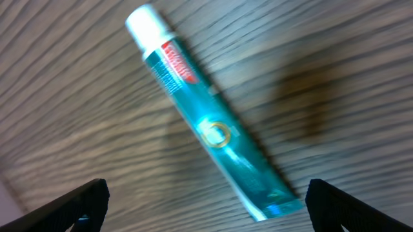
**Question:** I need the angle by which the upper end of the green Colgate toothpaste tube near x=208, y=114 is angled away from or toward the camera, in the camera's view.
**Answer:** 13 deg toward the camera.

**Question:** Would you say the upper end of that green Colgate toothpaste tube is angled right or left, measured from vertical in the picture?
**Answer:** Left.

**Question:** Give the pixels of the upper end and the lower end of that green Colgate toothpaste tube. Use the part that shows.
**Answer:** x=135, y=9 and x=282, y=220

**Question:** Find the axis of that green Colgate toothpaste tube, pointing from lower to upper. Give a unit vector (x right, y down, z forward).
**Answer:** x=-0.57, y=-0.81, z=-0.16

